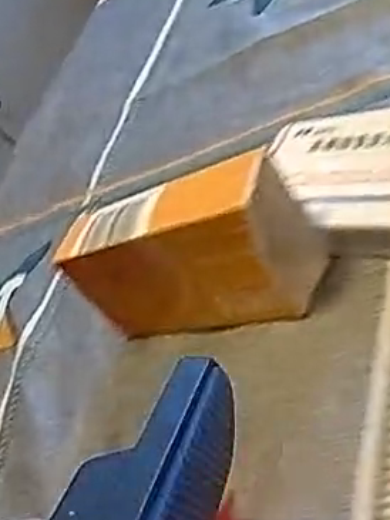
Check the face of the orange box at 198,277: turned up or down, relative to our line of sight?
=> down
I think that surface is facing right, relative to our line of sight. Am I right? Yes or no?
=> no
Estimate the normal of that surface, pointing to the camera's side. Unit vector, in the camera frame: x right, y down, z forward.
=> (-0.46, 0.65, -0.60)
